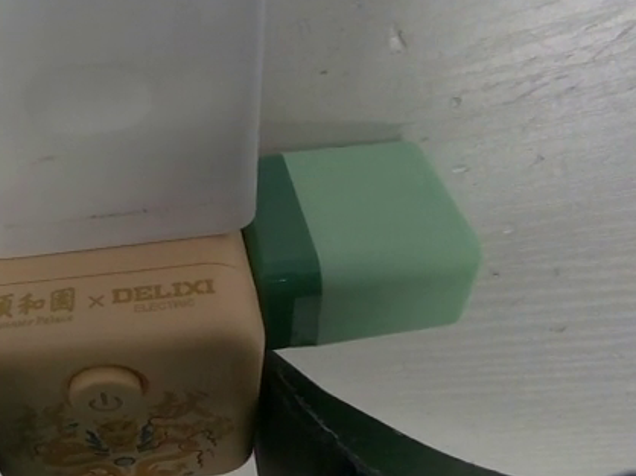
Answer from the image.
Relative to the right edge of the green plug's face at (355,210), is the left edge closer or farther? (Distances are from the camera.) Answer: closer
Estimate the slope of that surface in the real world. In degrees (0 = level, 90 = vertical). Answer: 76°
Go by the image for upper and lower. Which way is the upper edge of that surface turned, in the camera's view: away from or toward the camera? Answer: away from the camera
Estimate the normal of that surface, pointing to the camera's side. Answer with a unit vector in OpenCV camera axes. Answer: x=0.10, y=-0.73, z=-0.68
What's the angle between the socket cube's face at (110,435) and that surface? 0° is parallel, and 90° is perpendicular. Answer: 87°
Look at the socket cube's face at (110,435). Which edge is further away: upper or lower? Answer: the lower edge
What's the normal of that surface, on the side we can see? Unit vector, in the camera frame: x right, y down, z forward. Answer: x=0.26, y=0.64, z=-0.73
